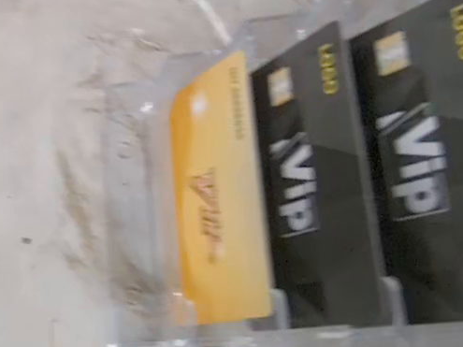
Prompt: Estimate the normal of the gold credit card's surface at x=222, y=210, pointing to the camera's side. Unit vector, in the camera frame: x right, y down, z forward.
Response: [-0.75, -0.11, -0.65]

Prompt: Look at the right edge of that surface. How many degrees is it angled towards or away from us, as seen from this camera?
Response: 50° towards

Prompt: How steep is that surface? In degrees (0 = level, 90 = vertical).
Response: 58°

